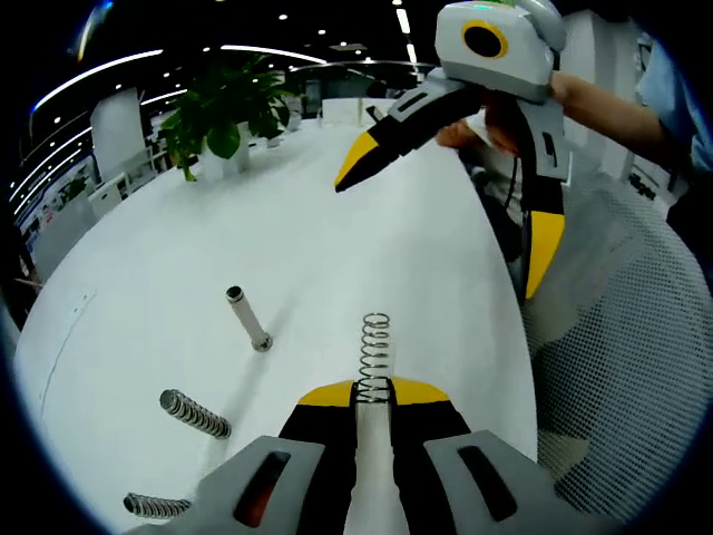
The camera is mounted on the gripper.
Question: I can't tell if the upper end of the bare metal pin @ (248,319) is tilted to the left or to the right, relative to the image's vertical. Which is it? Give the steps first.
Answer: Ends: upper (230,287); lower (267,350)
Result: left

